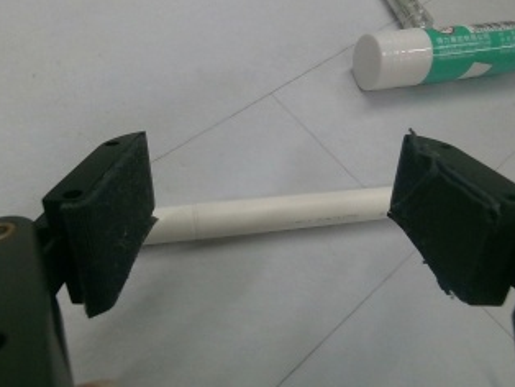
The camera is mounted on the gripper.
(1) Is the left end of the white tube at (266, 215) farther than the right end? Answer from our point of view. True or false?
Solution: false
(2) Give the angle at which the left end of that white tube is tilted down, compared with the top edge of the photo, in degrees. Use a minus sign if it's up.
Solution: 6
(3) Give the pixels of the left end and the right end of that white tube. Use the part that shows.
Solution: (143, 227) and (393, 203)
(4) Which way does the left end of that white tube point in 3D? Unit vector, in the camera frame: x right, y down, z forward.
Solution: [-0.98, 0.08, -0.18]
